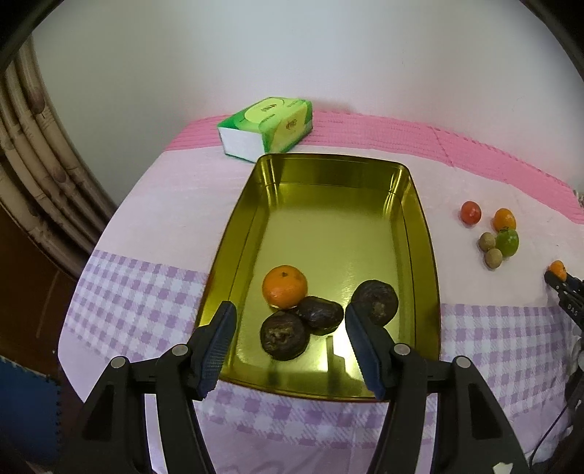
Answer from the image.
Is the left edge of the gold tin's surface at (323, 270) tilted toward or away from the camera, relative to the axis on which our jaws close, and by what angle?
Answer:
away from the camera by 6°
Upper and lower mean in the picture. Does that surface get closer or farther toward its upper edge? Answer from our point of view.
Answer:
farther
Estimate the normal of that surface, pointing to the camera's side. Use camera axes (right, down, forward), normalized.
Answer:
x=-0.08, y=-0.58, z=-0.81
